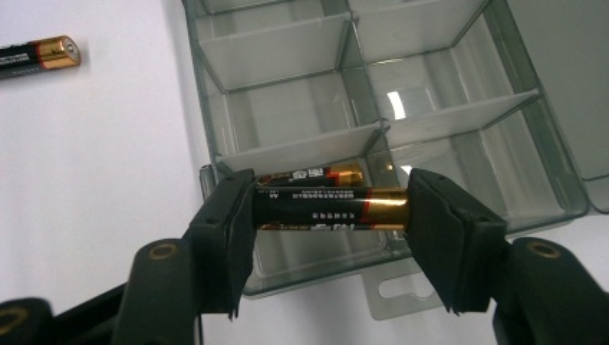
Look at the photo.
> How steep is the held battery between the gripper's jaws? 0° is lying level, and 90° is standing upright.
2 degrees.
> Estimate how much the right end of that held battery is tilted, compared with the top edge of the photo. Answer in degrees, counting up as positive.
1
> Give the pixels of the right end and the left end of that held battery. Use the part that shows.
(408, 207) and (253, 210)
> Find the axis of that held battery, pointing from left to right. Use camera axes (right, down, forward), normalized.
(1.00, -0.02, -0.03)
